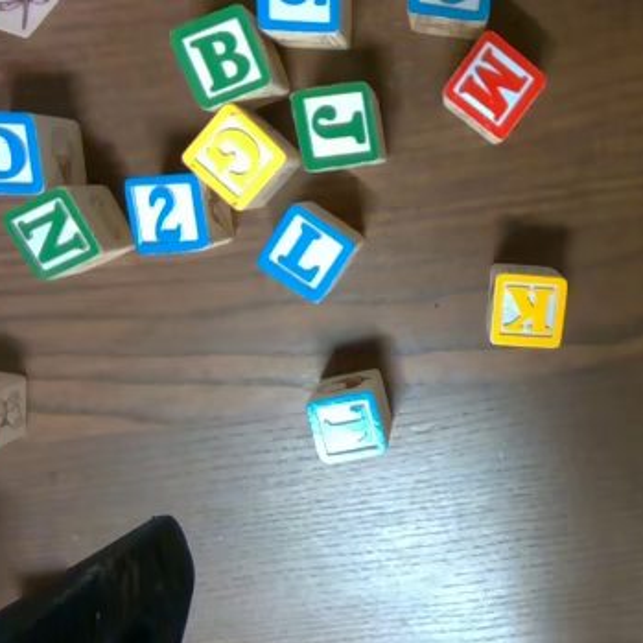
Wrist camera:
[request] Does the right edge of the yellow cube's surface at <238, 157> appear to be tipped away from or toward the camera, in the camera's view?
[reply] toward the camera
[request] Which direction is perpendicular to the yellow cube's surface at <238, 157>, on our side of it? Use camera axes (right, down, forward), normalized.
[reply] (-0.20, 0.24, -0.95)
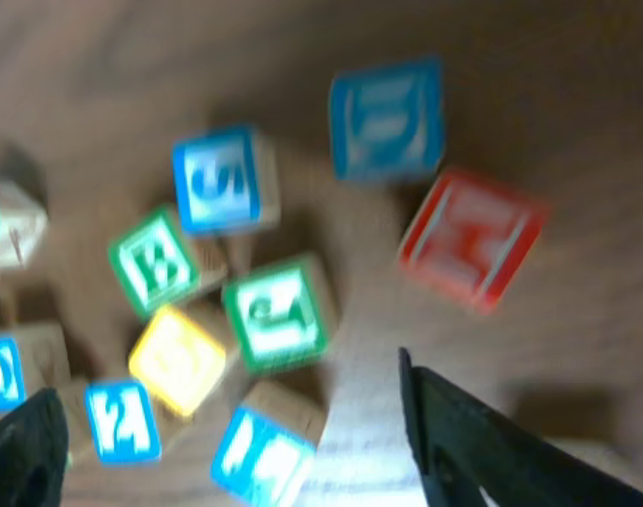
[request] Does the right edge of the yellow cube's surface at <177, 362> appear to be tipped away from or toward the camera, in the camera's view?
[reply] toward the camera
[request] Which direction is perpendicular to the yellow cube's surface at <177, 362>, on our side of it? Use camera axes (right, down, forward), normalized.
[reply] (-0.14, 0.07, -0.99)
